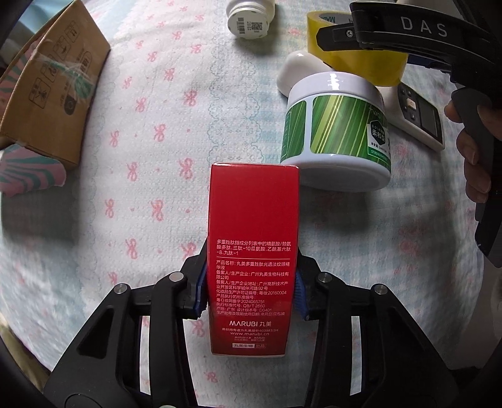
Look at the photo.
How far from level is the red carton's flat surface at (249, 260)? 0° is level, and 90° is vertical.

1 degree

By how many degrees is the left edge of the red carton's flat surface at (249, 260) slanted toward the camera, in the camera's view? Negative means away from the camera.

1

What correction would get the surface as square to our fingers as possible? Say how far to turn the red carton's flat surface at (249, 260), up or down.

turn it 23 degrees down

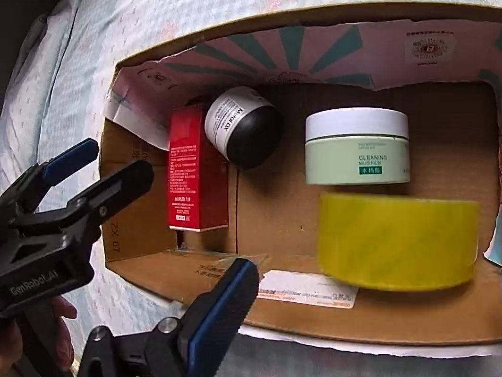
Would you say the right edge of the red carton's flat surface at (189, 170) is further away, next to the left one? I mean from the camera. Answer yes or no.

no

